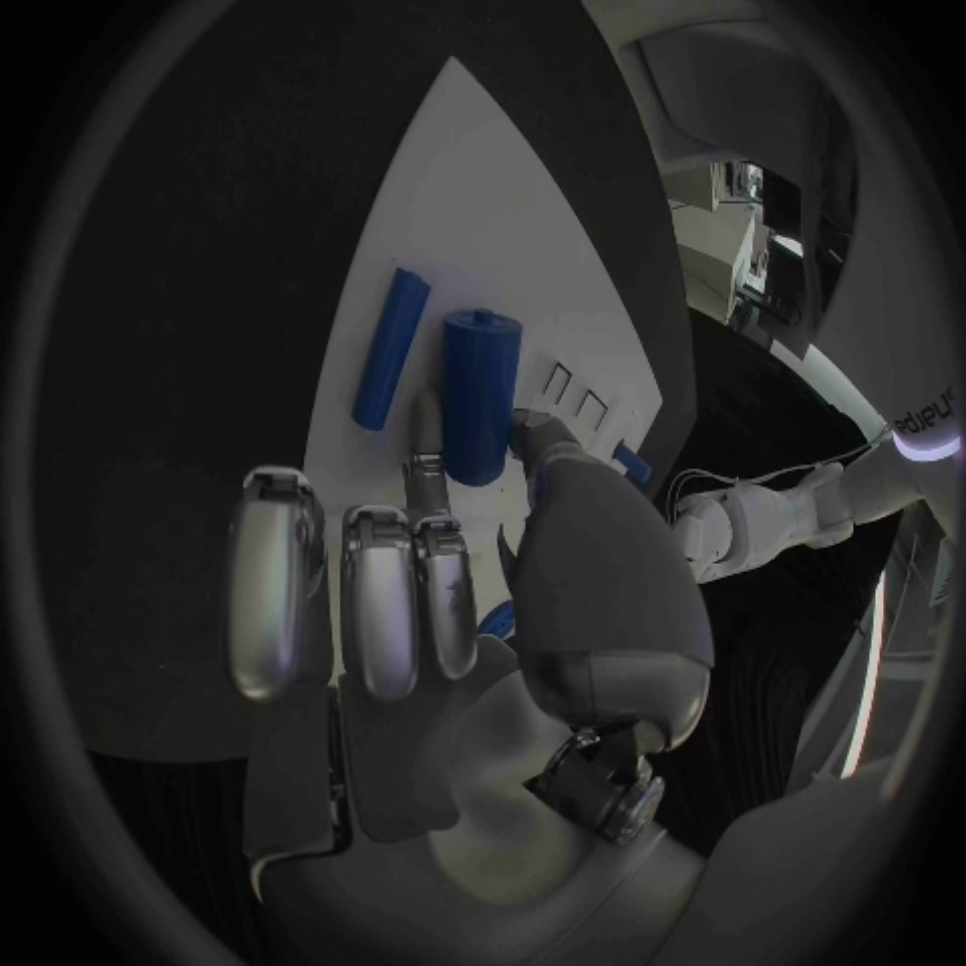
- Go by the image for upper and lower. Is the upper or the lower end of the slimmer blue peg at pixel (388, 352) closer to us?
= upper
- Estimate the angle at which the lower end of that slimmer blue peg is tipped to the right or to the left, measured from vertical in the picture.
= left by 19 deg
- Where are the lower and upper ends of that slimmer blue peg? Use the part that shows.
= (363, 429) and (418, 275)
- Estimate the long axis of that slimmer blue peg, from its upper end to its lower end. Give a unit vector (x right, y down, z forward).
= (-0.48, 0.82, 0.32)
